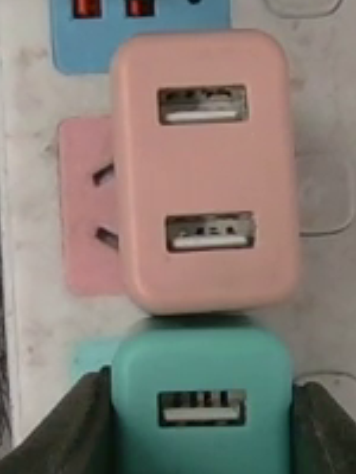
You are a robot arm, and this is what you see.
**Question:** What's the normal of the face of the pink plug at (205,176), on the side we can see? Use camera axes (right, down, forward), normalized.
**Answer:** x=0.02, y=-0.07, z=-1.00

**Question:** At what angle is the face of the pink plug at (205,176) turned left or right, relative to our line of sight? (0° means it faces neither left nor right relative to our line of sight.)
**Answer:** right by 3 degrees

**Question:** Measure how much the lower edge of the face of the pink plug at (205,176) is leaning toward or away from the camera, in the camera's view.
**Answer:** toward by 8 degrees

